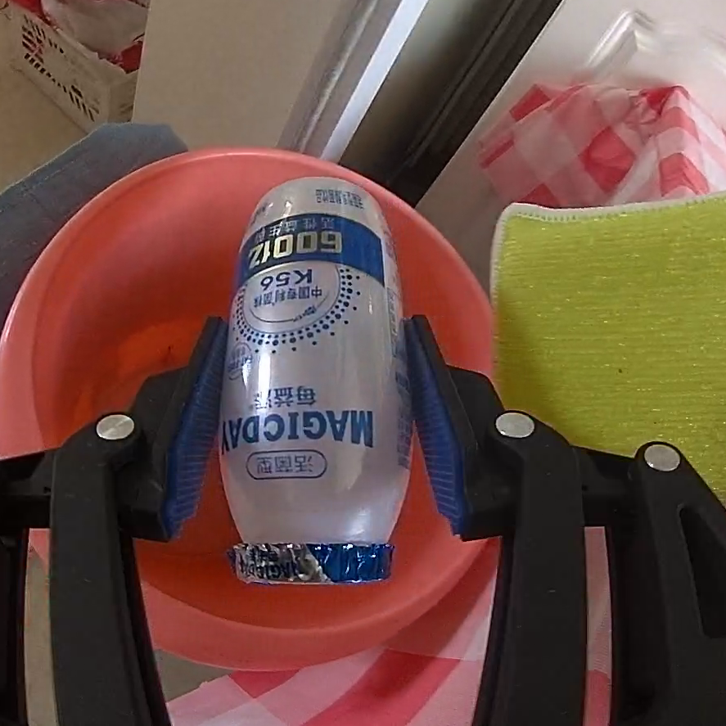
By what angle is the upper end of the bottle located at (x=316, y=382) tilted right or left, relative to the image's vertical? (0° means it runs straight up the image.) 0 deg
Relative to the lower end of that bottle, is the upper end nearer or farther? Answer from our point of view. farther
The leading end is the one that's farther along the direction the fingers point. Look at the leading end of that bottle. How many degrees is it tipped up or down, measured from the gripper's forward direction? 39 deg up
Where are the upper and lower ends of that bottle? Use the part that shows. (x=317, y=177) and (x=315, y=584)
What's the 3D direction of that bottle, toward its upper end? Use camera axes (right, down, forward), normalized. [-0.03, -0.95, 0.30]
